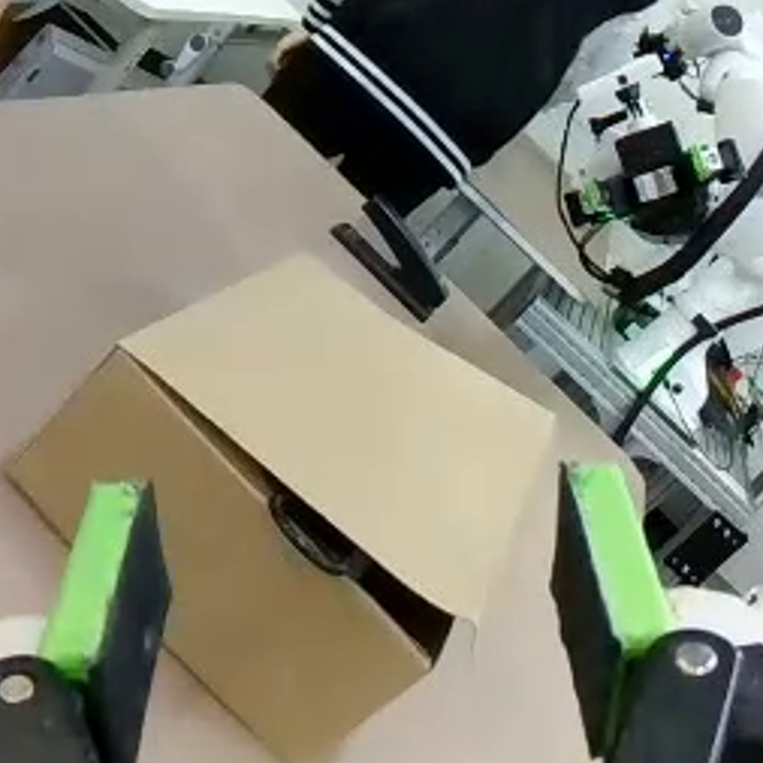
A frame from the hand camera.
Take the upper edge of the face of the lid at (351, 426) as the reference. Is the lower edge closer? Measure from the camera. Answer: Yes
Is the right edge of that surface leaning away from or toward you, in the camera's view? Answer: Away
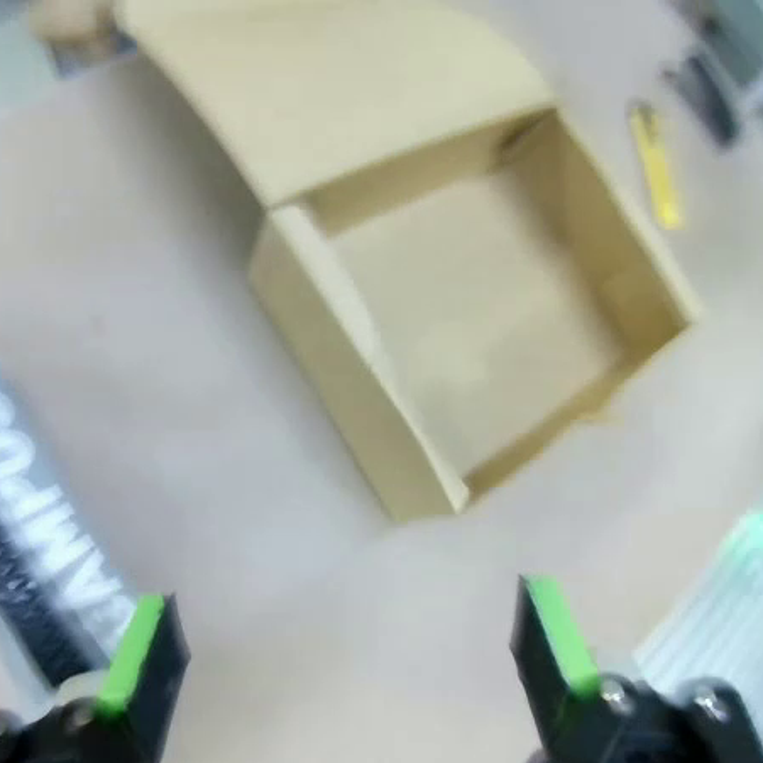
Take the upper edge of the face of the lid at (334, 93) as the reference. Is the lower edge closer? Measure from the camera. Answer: Yes
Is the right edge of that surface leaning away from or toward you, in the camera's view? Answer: Away
